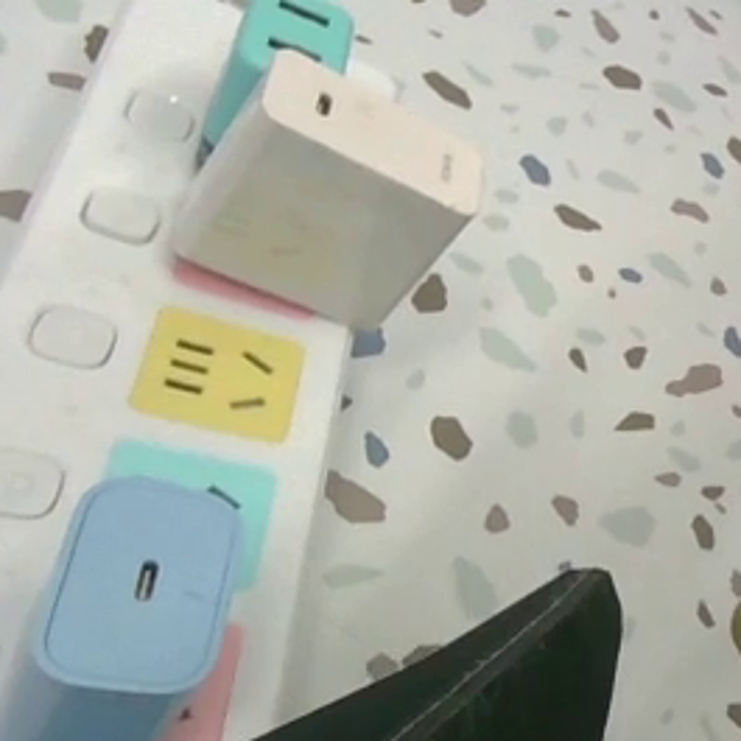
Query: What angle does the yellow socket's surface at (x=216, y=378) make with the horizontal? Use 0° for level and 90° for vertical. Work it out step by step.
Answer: Normal (right, down, forward): (0.31, -0.57, -0.76)
Up: (0.30, -0.57, -0.76)
Result: 1 degree
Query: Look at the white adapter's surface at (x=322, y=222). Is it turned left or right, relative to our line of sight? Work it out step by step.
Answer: Normal (right, down, forward): (-0.13, 0.76, -0.64)
Result: Left
